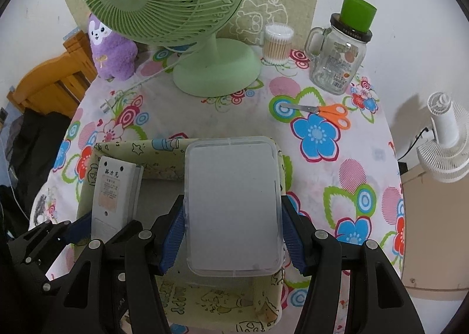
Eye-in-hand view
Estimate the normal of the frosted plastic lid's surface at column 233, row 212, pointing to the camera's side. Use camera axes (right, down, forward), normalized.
(-0.08, -0.18, -0.98)
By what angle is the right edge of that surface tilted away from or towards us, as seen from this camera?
5 deg towards
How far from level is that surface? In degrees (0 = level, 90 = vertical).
9 deg
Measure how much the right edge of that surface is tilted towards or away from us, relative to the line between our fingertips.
5 deg towards
